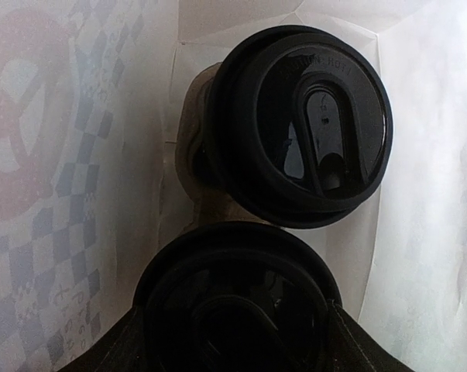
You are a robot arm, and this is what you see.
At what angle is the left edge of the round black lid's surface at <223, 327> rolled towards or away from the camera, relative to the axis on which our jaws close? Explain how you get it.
Normal (right, down, forward): (-0.01, -0.09, -1.00)
Line between the fingertips: (1.00, -0.01, -0.01)
Result: 0 degrees
